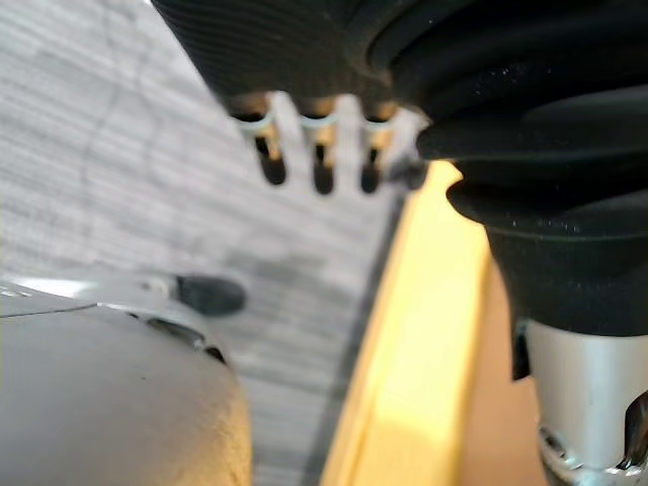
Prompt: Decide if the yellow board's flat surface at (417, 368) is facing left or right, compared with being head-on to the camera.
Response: Right

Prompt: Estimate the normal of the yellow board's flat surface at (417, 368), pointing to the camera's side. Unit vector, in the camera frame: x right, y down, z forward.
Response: [0.28, -0.17, -0.94]

